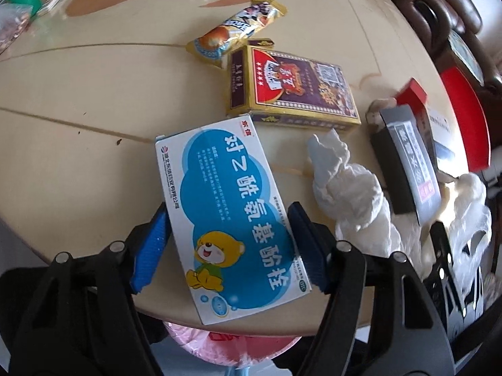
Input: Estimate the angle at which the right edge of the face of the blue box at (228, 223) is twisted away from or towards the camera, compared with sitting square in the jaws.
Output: towards by 2 deg
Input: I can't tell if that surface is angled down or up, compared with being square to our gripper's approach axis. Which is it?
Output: up
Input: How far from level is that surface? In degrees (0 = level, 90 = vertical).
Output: 5 deg
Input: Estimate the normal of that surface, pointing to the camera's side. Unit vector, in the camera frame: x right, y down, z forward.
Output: x=0.07, y=-0.23, z=-0.97
